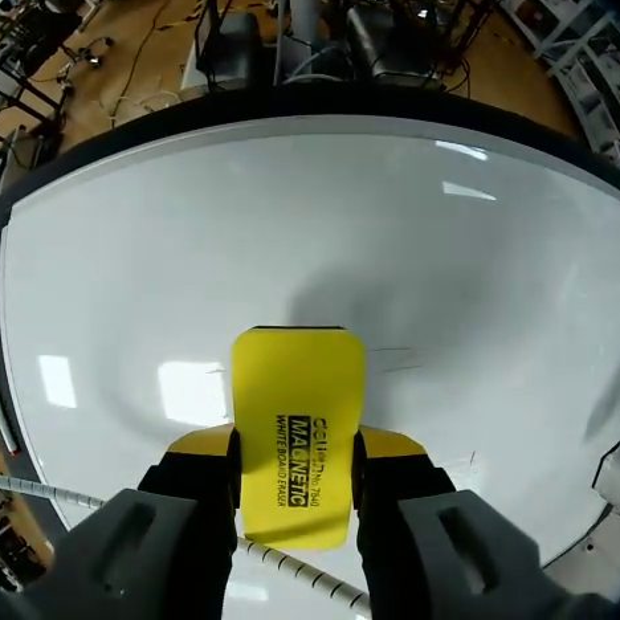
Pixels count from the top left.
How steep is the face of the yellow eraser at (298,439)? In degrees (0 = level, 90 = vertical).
7°

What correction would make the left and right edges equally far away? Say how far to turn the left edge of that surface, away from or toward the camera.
0°

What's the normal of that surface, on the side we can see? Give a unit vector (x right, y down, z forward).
(0.04, -0.07, -1.00)

